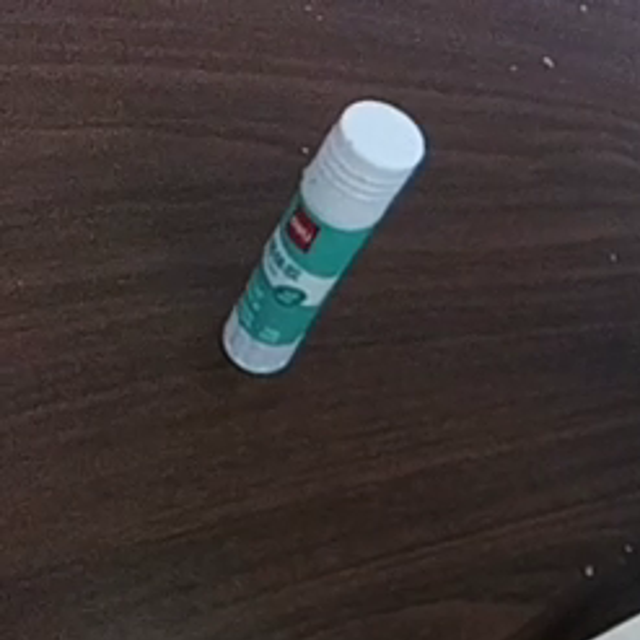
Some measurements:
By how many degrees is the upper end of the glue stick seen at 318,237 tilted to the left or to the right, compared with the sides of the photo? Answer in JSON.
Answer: {"direction": "right", "degrees": 31}
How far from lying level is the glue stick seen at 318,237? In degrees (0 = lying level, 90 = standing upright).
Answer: 88 deg
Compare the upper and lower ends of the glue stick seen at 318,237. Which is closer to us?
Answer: upper
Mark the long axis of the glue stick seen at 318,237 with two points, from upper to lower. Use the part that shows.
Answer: 401,112 and 245,369
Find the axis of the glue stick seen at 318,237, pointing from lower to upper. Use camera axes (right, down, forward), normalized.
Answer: [0.38, -0.60, -0.70]
